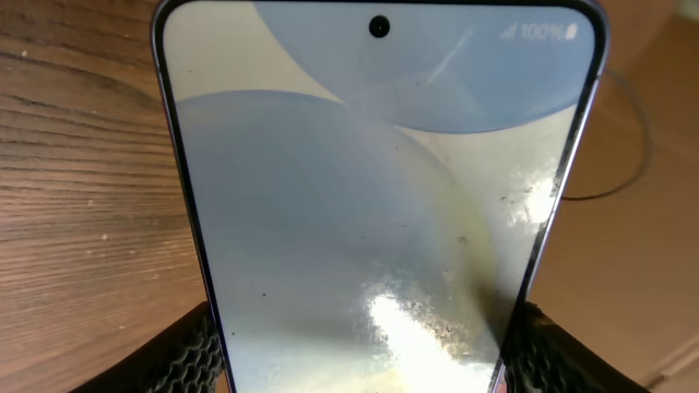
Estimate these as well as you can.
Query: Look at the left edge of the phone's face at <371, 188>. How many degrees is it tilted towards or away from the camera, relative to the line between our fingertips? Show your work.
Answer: Normal (right, down, forward): (-0.04, 0.42, -0.91)
Line between the fingertips: (1.00, 0.01, 0.00)
Result: 2° away from the camera
